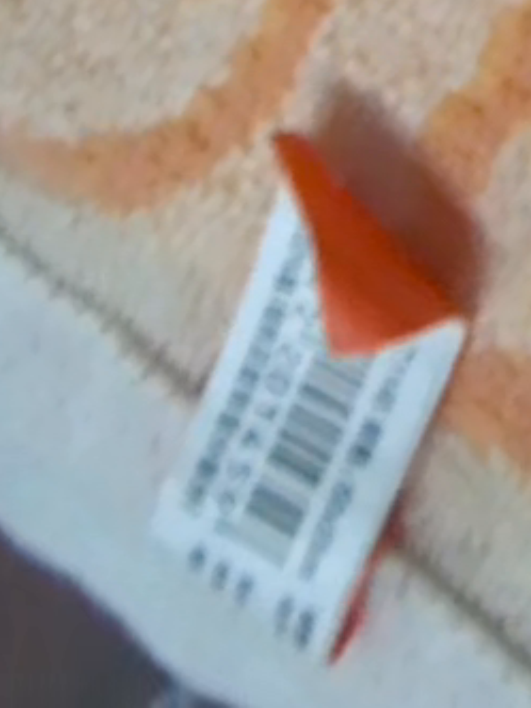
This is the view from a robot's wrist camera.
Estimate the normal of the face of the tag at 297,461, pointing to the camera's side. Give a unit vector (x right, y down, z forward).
[-0.58, 0.53, -0.62]
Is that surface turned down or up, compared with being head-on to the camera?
down
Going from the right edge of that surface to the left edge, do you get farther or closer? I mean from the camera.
farther
